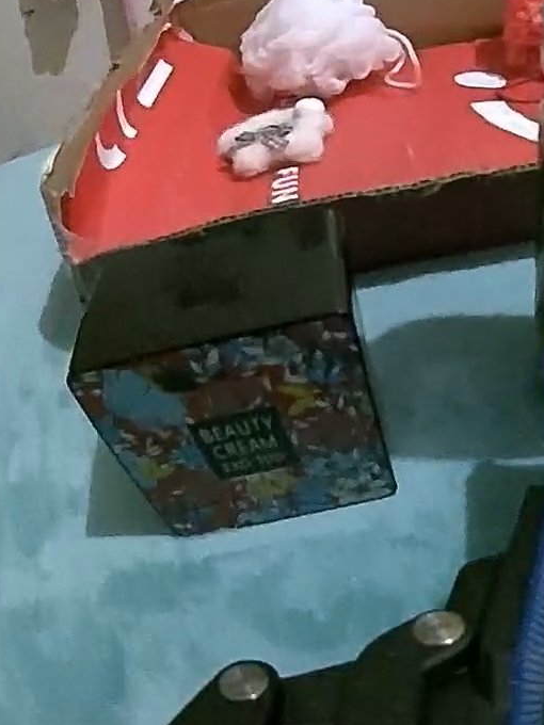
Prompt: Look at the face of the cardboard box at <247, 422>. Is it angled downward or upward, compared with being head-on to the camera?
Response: down

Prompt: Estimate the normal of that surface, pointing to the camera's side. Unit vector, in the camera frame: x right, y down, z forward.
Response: [0.01, 0.69, -0.72]

